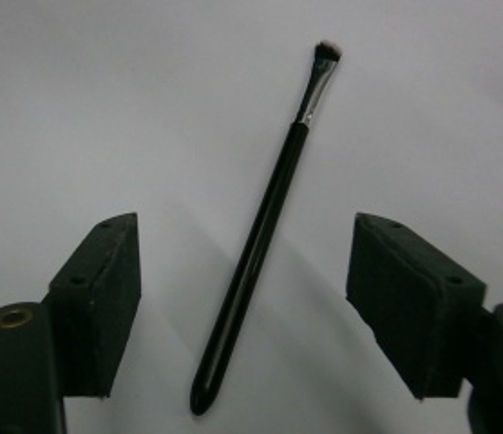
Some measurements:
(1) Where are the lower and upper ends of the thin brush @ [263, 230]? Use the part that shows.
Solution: [196, 414] and [330, 43]
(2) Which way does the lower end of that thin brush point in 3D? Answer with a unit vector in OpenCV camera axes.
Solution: (-0.31, 0.82, -0.48)
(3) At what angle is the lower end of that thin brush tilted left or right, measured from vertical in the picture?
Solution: left by 20 deg
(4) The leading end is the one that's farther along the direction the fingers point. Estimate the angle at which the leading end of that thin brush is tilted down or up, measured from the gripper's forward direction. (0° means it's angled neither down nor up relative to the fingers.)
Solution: up by 43 deg
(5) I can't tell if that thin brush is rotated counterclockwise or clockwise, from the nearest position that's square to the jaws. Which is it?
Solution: clockwise
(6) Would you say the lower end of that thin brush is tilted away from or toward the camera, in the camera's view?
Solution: toward the camera
